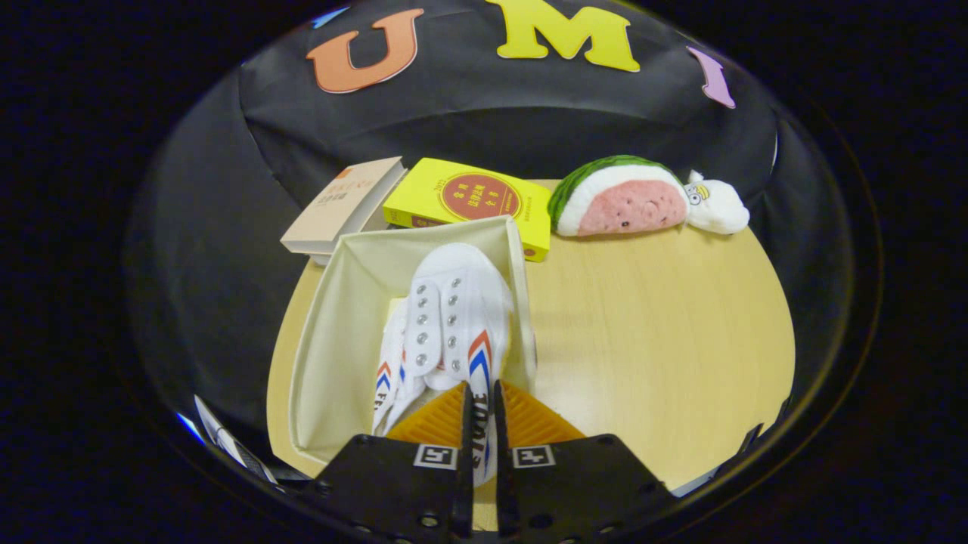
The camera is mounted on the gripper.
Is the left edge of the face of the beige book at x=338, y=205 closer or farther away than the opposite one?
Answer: Farther away
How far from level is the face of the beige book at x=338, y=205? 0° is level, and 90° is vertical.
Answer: 5 degrees
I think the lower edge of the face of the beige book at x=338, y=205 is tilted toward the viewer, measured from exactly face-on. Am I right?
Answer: Yes
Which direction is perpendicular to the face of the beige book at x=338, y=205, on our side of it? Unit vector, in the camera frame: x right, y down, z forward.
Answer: [-0.08, -0.56, -0.83]
